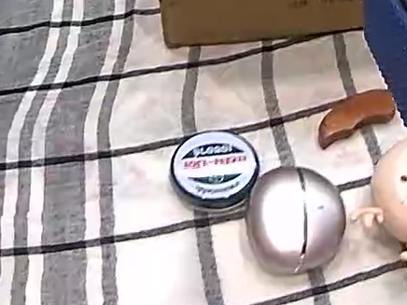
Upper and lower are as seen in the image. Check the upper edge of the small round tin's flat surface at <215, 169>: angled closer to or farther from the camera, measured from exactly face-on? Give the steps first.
Normal (right, down, forward): x=-0.03, y=-0.49, z=-0.87
Result: Farther from the camera.

